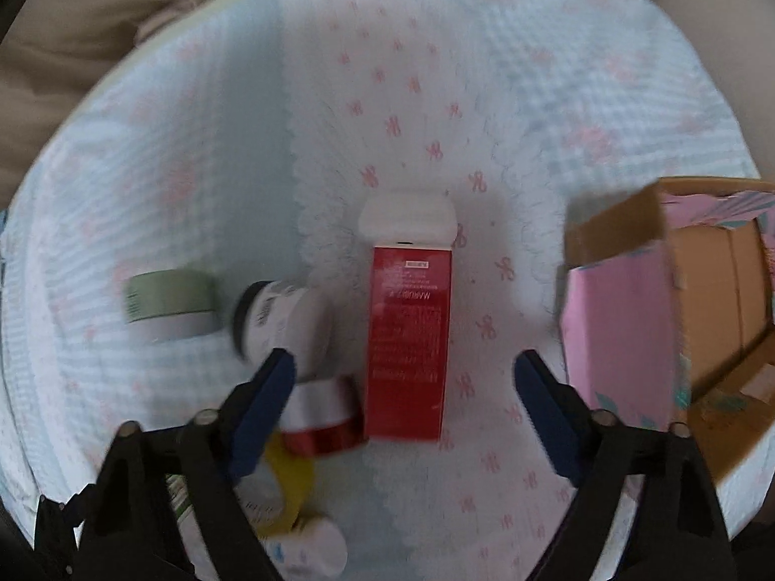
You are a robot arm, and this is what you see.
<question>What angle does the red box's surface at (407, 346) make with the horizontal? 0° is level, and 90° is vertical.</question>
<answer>2 degrees</answer>
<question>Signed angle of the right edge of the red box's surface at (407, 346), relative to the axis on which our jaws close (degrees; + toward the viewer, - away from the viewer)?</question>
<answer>1</answer>
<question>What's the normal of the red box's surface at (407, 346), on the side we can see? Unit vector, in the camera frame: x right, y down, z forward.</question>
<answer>(-0.06, -0.07, -1.00)</answer>
